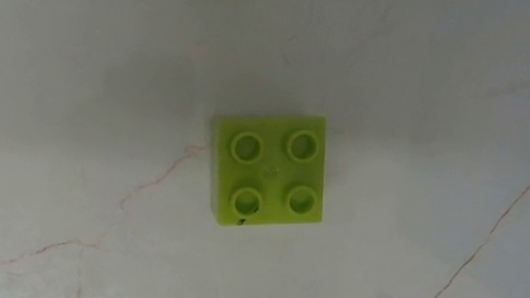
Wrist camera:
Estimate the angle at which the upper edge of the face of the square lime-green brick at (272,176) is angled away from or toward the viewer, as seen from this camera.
8° toward

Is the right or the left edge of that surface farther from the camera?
right

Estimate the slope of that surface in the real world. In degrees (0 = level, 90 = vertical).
2°

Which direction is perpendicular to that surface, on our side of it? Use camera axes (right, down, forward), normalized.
[0.22, 0.07, -0.97]

